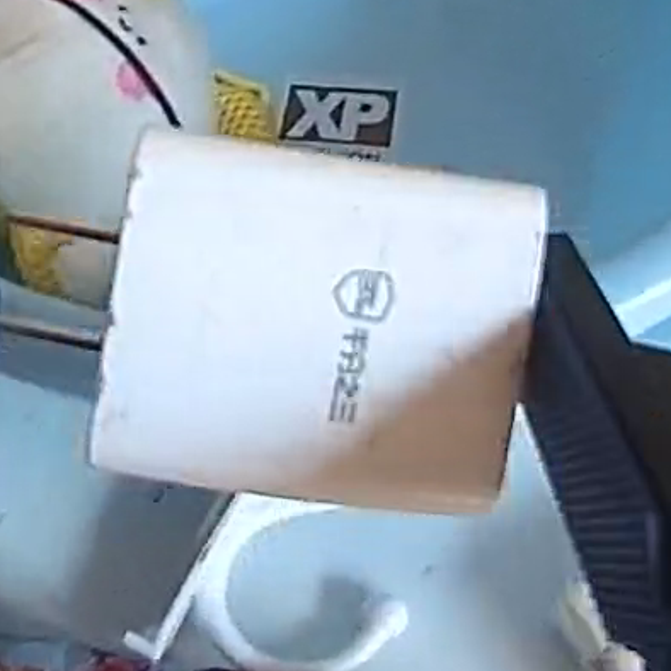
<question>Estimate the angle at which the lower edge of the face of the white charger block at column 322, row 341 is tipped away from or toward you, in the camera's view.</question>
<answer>10° away from me</answer>
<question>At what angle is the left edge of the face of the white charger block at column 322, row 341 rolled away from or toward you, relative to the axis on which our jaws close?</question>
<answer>1° away from me</answer>
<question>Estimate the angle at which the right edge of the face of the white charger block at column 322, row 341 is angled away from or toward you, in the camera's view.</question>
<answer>3° away from me</answer>
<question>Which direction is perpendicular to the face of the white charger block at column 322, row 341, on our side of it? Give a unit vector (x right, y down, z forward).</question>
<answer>(0.07, 0.16, -0.98)</answer>
